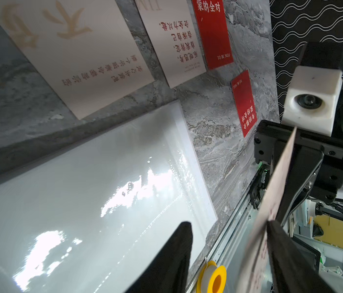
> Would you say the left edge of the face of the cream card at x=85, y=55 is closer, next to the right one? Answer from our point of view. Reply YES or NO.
YES
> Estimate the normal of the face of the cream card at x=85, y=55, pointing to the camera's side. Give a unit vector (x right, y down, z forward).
(0.61, 0.05, -0.79)
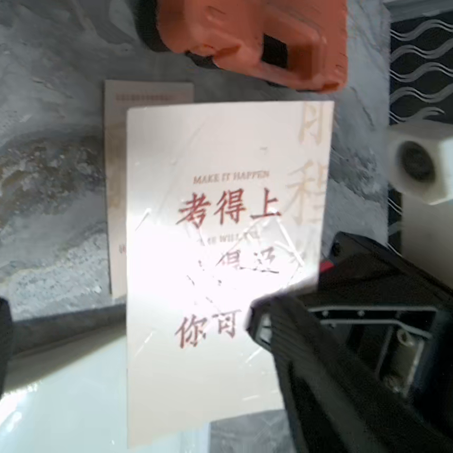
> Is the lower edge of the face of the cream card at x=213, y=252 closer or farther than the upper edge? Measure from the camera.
farther
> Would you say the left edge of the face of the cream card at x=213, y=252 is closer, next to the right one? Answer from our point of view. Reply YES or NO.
YES
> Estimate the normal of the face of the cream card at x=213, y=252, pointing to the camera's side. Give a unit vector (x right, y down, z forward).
(0.42, 0.41, -0.80)
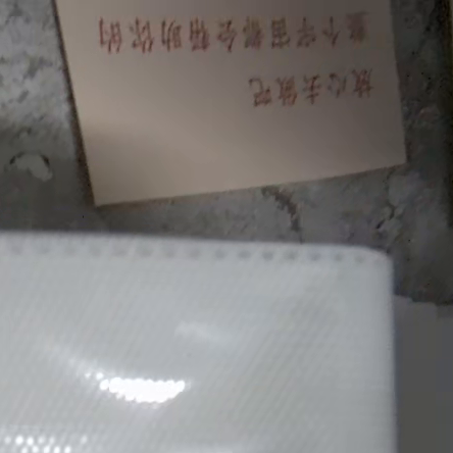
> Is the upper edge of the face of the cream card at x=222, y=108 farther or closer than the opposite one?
farther
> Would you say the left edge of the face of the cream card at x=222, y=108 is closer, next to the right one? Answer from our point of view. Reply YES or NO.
YES
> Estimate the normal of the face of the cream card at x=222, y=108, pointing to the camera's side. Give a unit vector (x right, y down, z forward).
(0.67, -0.28, -0.69)
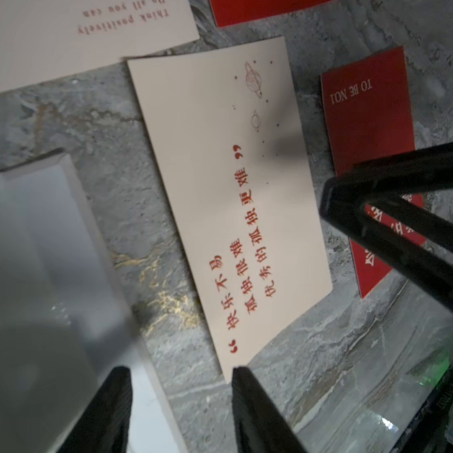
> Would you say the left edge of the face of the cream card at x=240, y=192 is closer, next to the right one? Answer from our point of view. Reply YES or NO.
YES
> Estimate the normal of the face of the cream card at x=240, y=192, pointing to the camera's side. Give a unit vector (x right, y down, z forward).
(0.61, 0.04, -0.79)
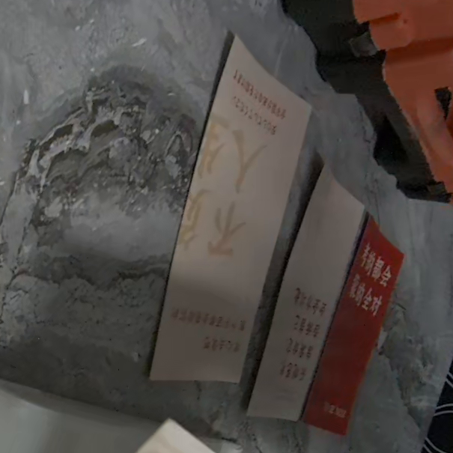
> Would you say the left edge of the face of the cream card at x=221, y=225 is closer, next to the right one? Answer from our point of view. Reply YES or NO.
YES
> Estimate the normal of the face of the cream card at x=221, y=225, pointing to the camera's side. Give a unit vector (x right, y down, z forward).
(0.90, 0.12, -0.42)
